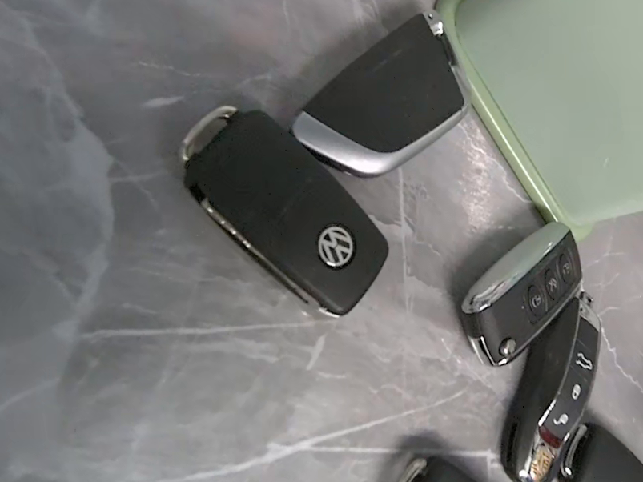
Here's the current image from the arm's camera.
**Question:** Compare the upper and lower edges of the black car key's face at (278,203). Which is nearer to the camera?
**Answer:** the lower edge

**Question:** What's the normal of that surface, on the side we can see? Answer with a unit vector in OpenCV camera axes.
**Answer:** [0.32, -0.14, -0.94]

